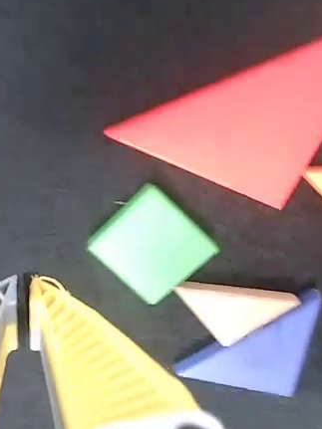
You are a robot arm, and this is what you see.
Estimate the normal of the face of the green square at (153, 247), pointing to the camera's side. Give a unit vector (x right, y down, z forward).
x=0.13, y=0.33, z=-0.93
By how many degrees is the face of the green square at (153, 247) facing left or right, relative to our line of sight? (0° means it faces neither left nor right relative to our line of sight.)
7 deg right.
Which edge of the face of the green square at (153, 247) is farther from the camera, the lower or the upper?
Lower.
